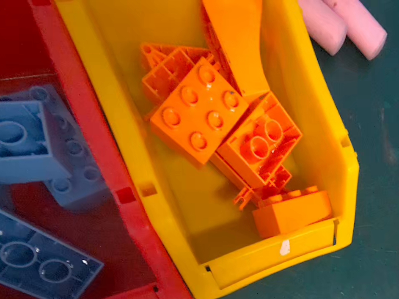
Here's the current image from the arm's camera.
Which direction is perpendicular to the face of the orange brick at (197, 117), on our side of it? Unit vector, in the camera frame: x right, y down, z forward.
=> x=0.06, y=-0.21, z=-0.98
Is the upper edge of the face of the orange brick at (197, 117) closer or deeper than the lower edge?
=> deeper
